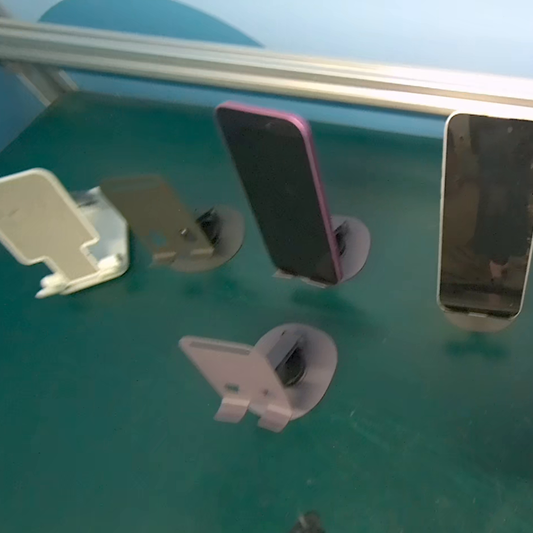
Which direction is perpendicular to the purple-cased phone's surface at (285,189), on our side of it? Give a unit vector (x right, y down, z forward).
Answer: [-0.54, 0.65, -0.54]
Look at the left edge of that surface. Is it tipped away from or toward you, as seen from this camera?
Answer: Away from me.
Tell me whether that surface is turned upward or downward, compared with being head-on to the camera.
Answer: Downward.
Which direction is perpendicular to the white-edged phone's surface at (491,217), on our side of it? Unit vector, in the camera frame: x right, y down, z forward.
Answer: [-0.51, 0.45, -0.73]
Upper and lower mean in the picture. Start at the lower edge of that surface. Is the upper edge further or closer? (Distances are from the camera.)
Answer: Closer.
